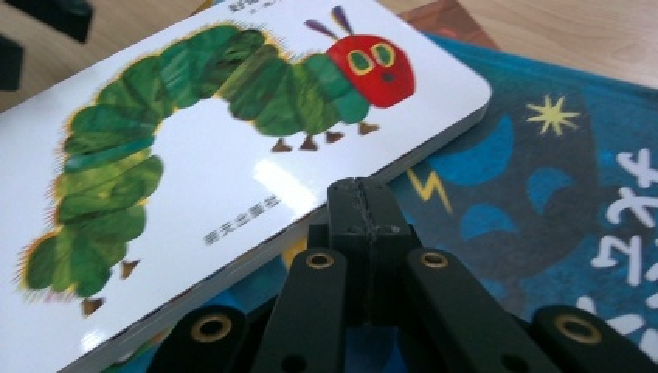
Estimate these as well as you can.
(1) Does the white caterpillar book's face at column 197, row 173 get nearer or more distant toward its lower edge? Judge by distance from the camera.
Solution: Nearer
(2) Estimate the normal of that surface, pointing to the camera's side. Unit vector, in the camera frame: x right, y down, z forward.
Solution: (-0.12, -0.49, -0.86)
